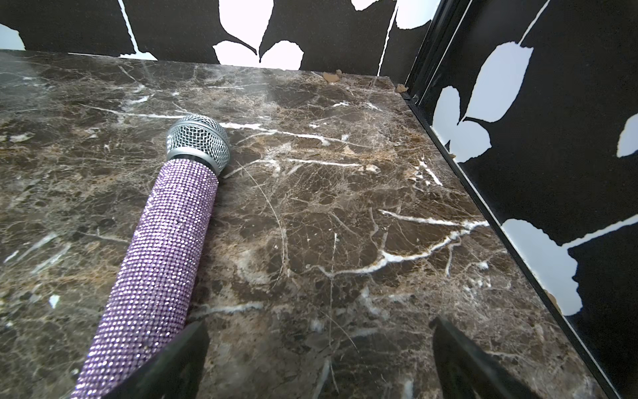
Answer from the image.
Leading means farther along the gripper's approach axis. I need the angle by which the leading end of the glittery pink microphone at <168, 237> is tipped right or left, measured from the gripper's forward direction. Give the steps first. Ends: upper <210, 118>; lower <113, 396>
Axis, lower to upper (right, down, forward): [-0.05, -0.81, 0.59]
Fingers: [0.00, -0.43, 0.90]
Result: left by 3 degrees
